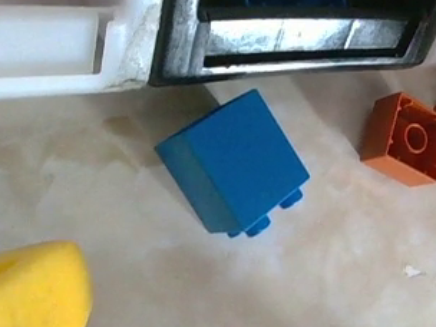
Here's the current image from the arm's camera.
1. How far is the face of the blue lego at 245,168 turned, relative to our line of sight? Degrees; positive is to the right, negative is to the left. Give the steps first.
Normal (right, down, forward): x=0.35, y=-0.12, z=-0.93
Result: 23
